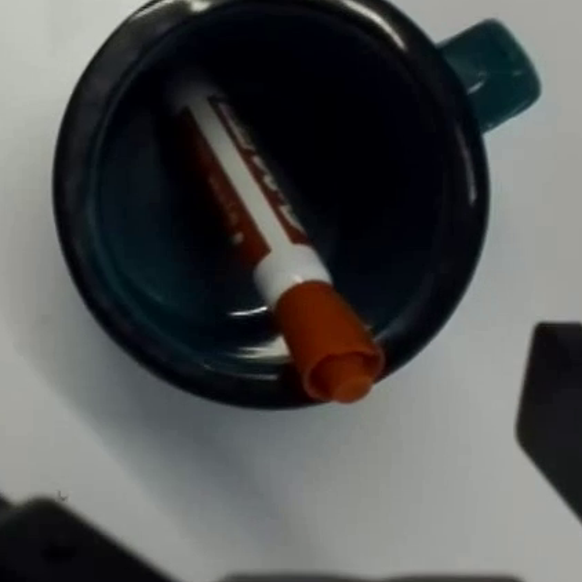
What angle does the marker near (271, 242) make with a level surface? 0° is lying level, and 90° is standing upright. 45 deg.
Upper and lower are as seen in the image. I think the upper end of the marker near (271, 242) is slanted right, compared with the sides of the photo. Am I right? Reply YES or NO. NO
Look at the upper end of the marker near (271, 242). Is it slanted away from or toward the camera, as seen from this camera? Away.
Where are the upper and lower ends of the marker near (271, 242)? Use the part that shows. (188, 89) and (357, 400)
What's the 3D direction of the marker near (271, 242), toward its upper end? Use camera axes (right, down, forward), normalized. [-0.37, -0.71, 0.60]
